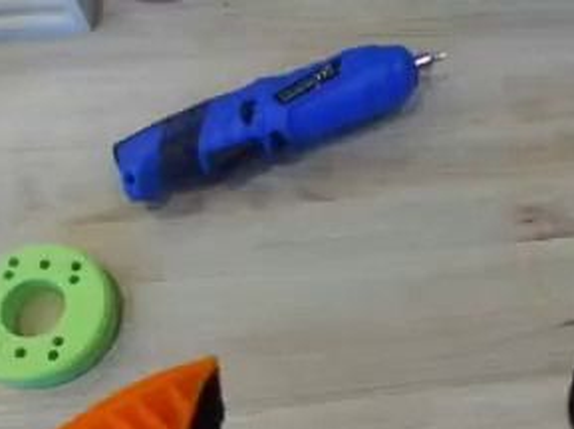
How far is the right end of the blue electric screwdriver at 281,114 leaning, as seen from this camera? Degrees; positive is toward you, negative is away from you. -5
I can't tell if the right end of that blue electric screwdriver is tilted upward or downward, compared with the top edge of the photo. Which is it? Up.
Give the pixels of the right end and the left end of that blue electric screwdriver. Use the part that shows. 443,55 and 117,174
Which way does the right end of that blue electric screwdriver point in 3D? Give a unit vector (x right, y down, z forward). (0.93, -0.36, 0.05)
